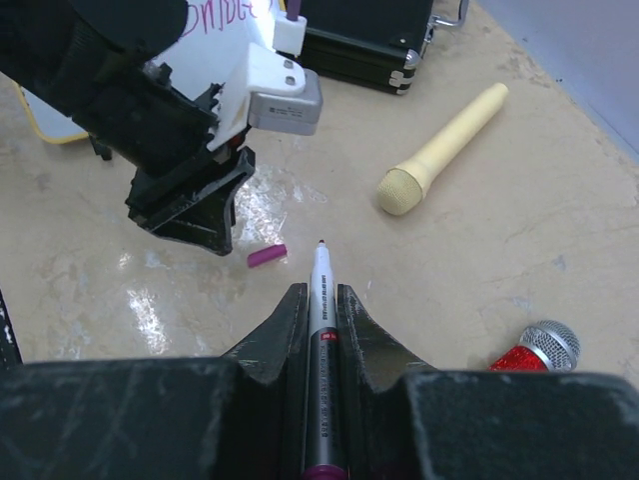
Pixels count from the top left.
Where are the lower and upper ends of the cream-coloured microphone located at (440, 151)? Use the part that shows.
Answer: (383, 208) and (505, 85)
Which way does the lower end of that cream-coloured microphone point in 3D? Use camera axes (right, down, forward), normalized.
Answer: (-0.67, 0.64, -0.39)
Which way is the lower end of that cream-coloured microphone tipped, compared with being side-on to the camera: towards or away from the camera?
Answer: Towards.
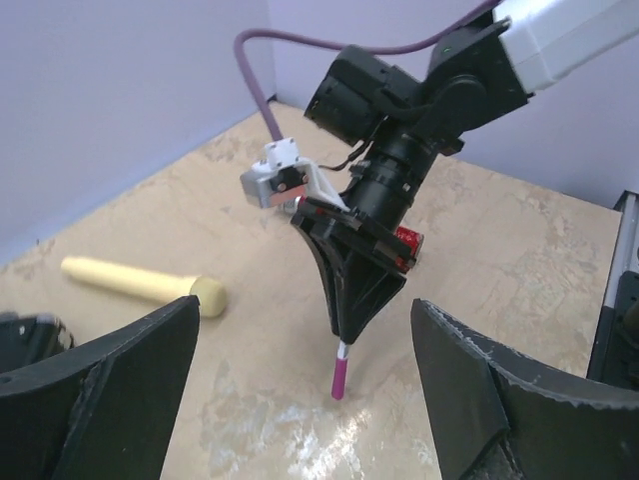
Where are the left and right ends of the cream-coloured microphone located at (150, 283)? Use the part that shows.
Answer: (60, 267) and (228, 296)
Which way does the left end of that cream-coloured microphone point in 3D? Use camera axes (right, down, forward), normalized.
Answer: (-0.95, -0.11, 0.30)
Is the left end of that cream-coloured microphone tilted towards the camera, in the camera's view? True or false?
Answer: False.
